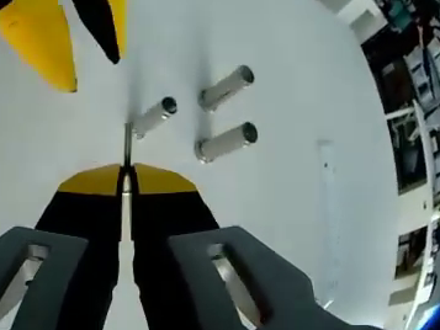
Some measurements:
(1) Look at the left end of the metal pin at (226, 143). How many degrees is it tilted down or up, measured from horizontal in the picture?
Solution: Down by 23°.
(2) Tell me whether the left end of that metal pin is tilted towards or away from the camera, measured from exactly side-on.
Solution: Away.
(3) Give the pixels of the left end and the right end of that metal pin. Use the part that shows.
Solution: (195, 155) and (256, 129)
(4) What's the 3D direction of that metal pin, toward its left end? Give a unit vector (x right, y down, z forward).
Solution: x=-0.65, y=0.18, z=0.74
